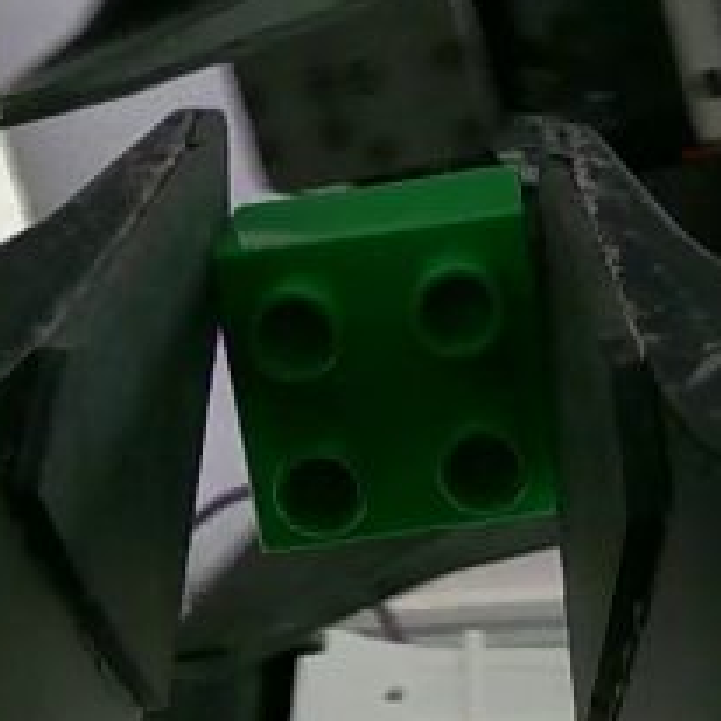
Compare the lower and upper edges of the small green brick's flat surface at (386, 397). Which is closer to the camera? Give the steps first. Normal (right, down, forward): (-0.14, 0.43, -0.89)
Result: the upper edge
